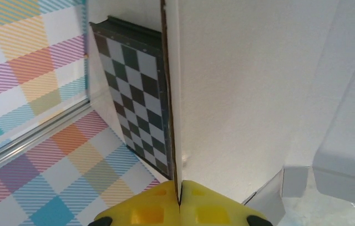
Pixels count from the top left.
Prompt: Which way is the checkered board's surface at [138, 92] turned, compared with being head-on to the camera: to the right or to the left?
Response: Left

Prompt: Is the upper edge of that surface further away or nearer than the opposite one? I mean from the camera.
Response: Nearer

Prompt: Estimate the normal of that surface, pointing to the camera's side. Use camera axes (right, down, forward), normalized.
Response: x=-0.64, y=0.53, z=-0.55

